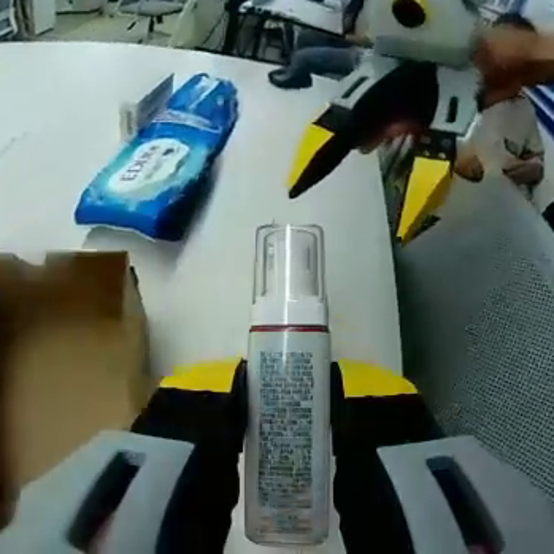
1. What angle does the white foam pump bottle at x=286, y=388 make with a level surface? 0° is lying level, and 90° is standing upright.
13 degrees.
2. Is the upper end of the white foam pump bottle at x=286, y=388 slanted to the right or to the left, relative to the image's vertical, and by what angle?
Right by 2 degrees.
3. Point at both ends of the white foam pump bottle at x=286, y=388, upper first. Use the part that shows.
x=292, y=224 and x=280, y=546
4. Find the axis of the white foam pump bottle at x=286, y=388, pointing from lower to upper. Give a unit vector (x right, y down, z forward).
[0.05, -0.93, 0.36]
